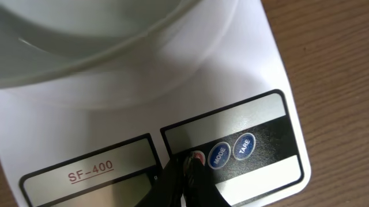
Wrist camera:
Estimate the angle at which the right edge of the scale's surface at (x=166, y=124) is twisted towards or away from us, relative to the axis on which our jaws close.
Away by 5 deg.
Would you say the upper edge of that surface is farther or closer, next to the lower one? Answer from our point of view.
Closer.
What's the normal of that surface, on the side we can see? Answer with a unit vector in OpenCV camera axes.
[0.08, 0.07, -0.99]
